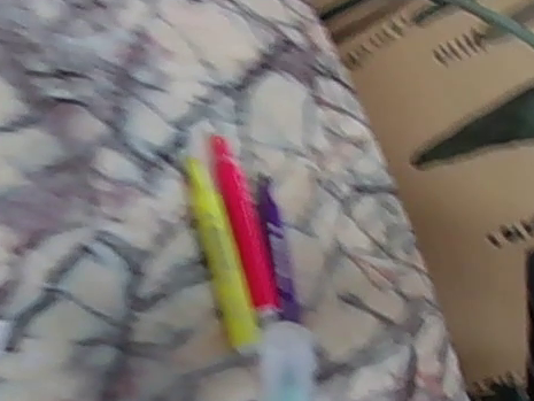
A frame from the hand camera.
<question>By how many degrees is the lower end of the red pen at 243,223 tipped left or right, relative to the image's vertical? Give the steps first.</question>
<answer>Ends: lower 270,311; upper 215,135
Result: 17° right</answer>
